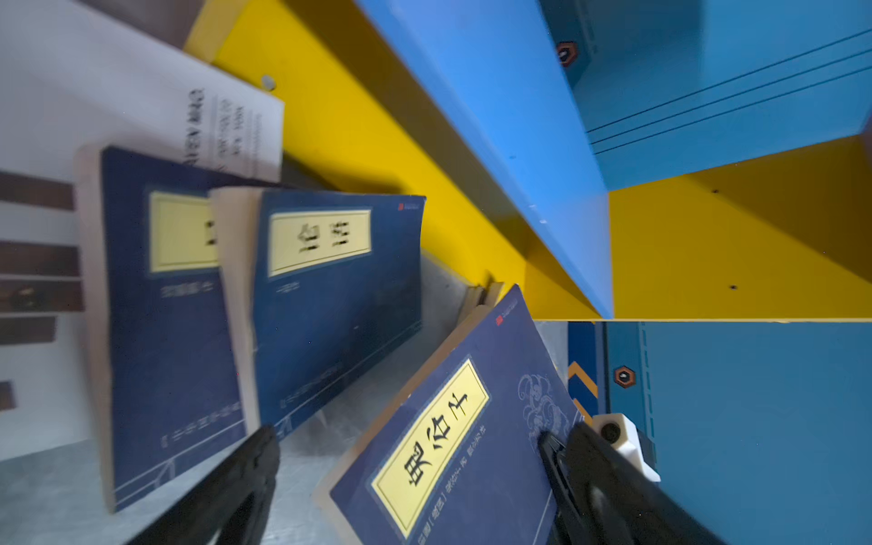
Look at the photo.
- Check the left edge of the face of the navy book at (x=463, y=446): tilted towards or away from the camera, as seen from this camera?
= towards the camera
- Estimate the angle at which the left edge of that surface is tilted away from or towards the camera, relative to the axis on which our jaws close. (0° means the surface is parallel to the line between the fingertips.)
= towards the camera by 39°
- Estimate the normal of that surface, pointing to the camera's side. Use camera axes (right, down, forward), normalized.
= x=0.67, y=-0.25, z=-0.70
